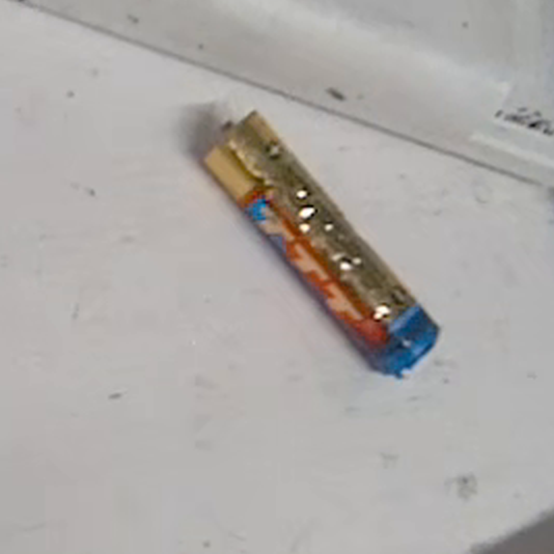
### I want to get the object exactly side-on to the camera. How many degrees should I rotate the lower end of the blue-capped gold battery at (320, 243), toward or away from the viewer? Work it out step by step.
Ends: lower (418, 360); upper (226, 130)
Axis, upper to lower (right, down, forward): x=0.64, y=0.76, z=0.04
Result: Turn it toward the viewer by 3 degrees.

